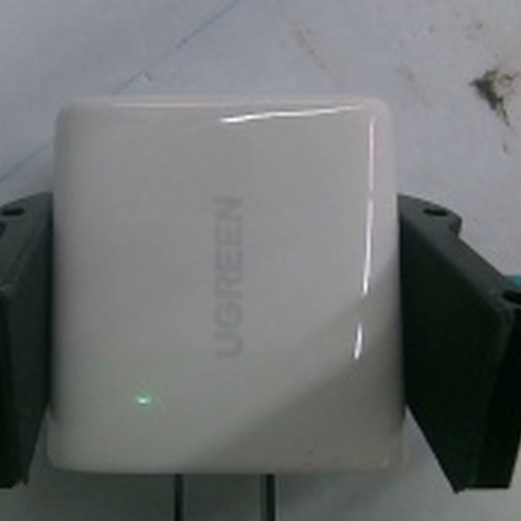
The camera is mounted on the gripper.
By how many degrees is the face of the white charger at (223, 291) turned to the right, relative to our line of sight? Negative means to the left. 4
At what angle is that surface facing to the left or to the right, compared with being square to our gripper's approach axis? left by 2°
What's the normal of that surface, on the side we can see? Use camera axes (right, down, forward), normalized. [0.13, -0.02, -0.99]
